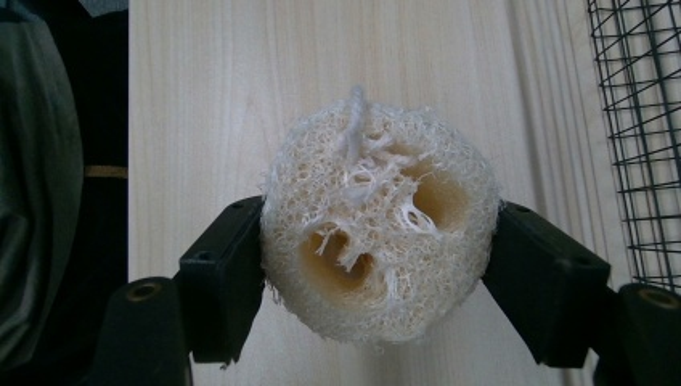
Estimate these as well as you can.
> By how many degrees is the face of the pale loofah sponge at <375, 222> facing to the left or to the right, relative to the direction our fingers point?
2 degrees to the right.
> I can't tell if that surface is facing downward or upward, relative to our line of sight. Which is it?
Downward.
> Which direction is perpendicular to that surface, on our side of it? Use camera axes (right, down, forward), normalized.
(0.05, 0.08, -1.00)
